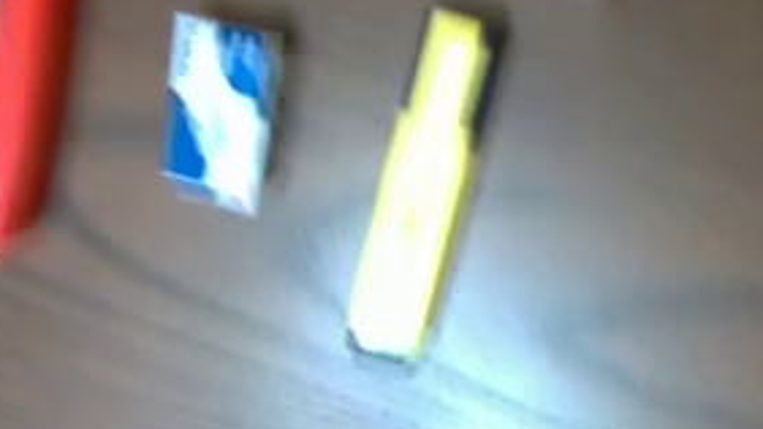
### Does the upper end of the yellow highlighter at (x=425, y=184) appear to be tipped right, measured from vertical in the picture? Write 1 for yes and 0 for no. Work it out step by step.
Ends: upper (x=472, y=17); lower (x=377, y=355)
Result: 1

